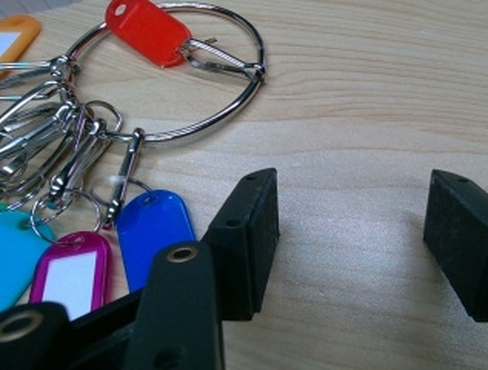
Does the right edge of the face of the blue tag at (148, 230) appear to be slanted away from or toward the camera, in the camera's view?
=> toward
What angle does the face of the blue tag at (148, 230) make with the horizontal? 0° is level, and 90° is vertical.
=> 3 deg
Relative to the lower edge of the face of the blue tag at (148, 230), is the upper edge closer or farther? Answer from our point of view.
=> farther
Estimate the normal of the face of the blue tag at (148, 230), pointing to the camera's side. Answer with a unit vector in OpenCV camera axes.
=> x=-0.19, y=-0.53, z=-0.83
